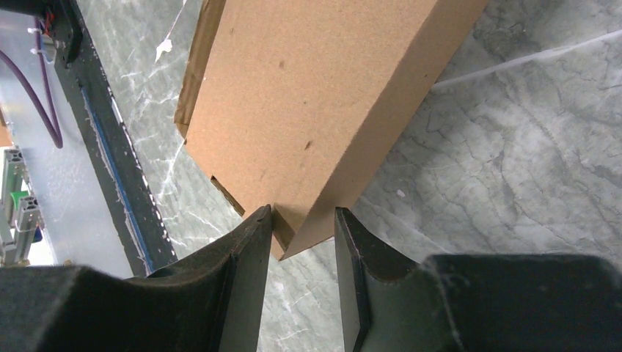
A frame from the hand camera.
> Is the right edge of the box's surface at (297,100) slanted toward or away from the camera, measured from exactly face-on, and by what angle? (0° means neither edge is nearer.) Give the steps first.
Normal (right, down, forward): x=-0.62, y=0.16, z=-0.77
Result: 41° toward.
